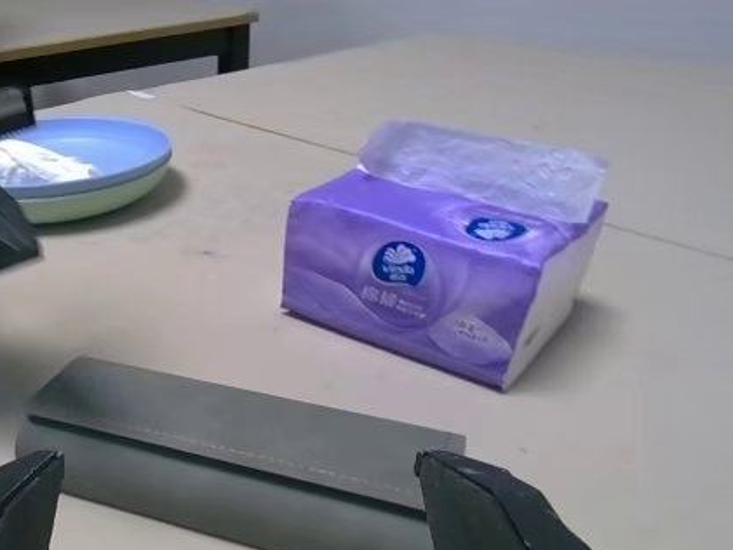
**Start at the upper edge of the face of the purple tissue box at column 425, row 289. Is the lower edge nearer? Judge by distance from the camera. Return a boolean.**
false

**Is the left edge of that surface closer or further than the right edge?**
further

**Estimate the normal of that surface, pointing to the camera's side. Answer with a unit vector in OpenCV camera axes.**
x=-0.47, y=0.26, z=-0.84

